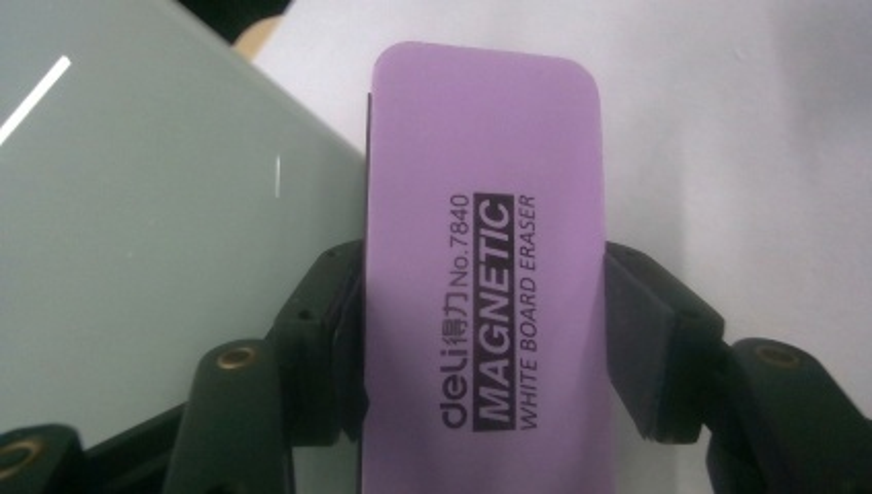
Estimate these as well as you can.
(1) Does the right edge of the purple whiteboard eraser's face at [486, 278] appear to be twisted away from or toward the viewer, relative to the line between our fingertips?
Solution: Away from the viewer
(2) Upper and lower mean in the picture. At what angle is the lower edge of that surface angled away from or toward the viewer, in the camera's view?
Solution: Toward the viewer by 2°
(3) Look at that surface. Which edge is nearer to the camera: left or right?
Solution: The left edge
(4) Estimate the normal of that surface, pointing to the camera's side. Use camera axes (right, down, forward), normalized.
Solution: x=0.14, y=-0.11, z=-0.98
